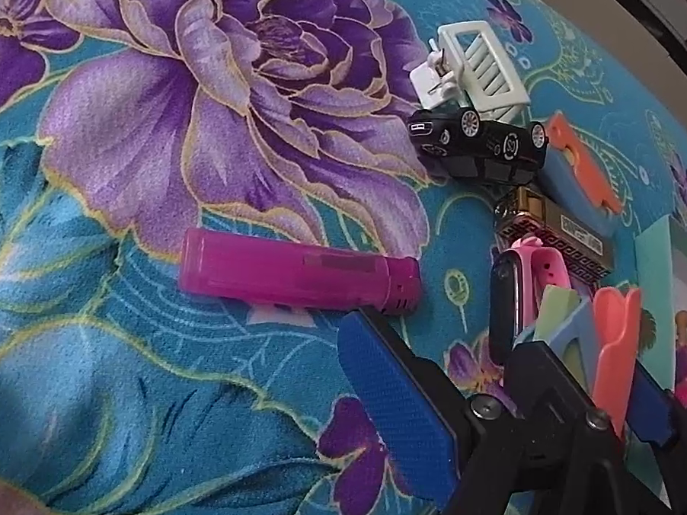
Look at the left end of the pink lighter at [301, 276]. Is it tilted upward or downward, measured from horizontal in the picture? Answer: Up.
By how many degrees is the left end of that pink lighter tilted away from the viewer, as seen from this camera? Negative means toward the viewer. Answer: -22
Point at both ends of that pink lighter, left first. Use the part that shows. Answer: [181, 255] and [421, 292]
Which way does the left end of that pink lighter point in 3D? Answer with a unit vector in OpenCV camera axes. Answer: x=-0.89, y=-0.15, z=-0.43
